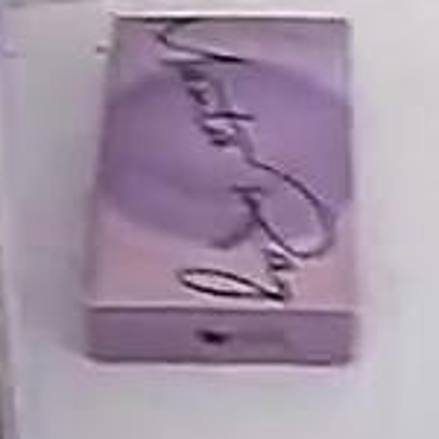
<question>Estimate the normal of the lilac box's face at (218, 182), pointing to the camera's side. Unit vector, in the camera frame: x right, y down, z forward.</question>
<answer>x=0.05, y=-0.70, z=-0.71</answer>
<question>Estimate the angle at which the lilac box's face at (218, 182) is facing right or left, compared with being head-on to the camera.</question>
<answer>Right by 4 deg.</answer>
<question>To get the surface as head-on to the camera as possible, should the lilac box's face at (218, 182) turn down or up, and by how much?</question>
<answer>Turn it down by 46 deg.</answer>
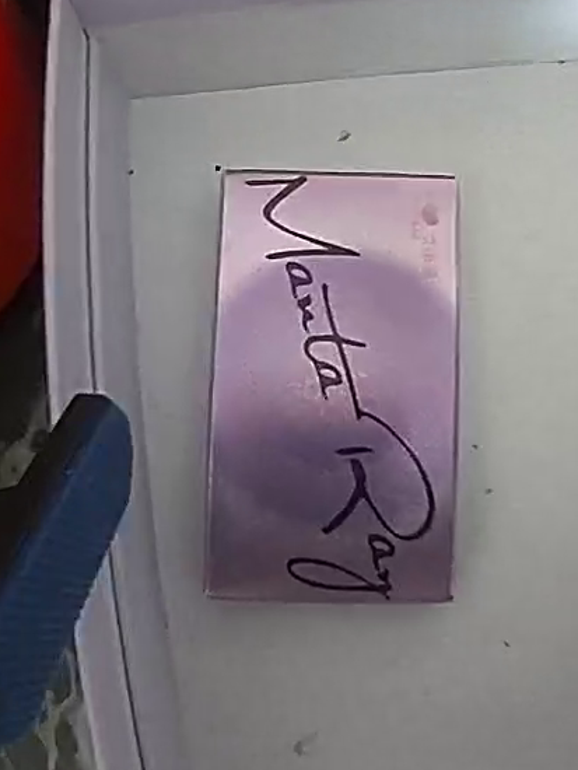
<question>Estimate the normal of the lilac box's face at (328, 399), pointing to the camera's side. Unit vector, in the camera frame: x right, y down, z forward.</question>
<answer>x=-0.01, y=-0.06, z=-1.00</answer>
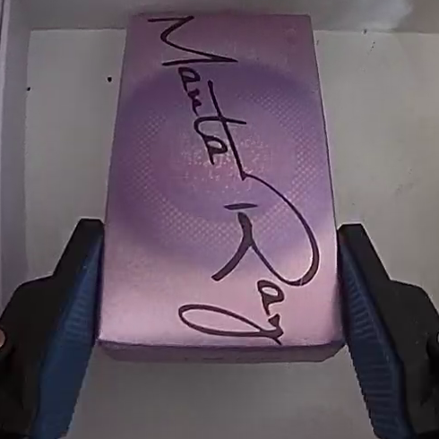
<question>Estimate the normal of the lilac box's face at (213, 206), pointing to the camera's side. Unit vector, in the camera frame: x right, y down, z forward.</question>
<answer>x=0.08, y=-0.40, z=-0.91</answer>
